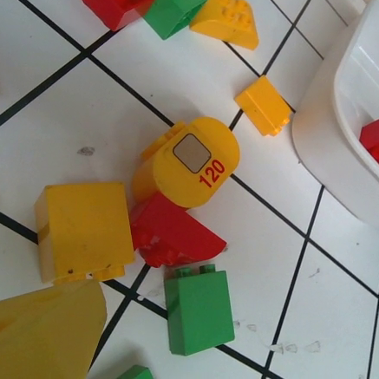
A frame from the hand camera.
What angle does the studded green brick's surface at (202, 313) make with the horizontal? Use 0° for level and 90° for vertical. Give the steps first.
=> Normal (right, down, forward): [0.49, -0.29, -0.83]
Up: [0.46, -0.27, -0.85]
Result: 2°.
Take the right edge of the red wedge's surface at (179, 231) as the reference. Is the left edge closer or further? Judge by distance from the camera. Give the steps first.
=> Normal (right, down, forward): [0.45, -0.25, -0.86]
Result: Closer.
